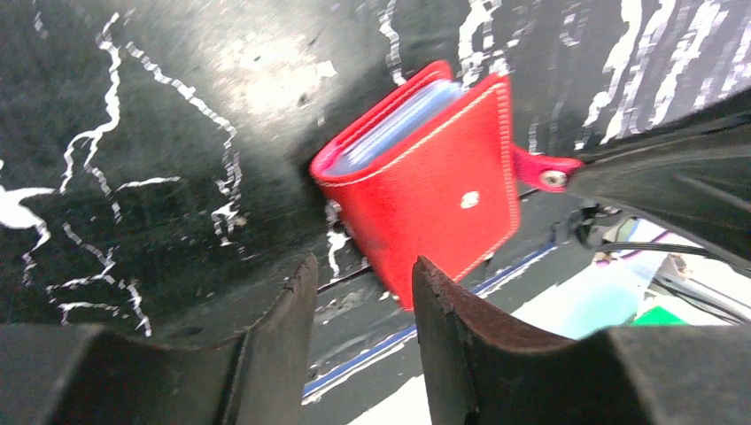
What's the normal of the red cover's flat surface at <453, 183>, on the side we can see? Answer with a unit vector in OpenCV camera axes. [0.52, 0.55, -0.65]
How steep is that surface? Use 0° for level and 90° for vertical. 8 deg
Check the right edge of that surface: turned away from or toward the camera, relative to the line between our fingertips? away from the camera
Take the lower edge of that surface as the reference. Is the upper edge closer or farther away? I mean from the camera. closer
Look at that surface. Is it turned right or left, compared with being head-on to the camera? right
